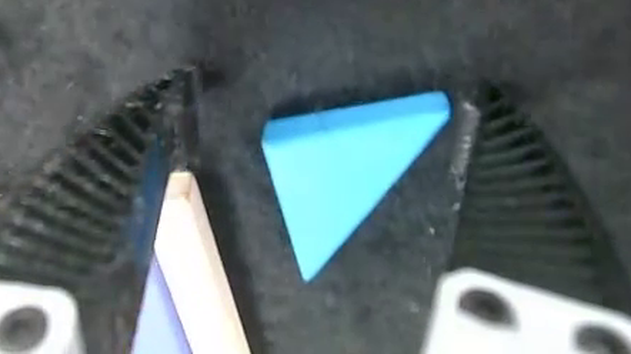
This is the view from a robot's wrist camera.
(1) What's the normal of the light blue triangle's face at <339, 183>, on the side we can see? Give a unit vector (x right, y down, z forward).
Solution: x=0.02, y=0.63, z=-0.77
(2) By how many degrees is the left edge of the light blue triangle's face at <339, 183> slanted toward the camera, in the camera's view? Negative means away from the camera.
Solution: 4
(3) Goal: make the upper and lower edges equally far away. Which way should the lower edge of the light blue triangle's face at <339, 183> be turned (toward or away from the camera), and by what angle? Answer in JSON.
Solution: {"turn": "toward", "degrees": 40}
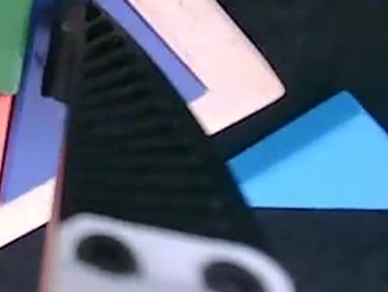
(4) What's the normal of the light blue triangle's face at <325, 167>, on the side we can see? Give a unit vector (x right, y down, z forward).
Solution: x=0.29, y=0.72, z=-0.63
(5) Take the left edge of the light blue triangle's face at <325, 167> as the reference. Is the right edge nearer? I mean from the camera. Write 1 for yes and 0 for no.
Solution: 0
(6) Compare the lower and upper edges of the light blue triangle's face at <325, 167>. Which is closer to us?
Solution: The upper edge
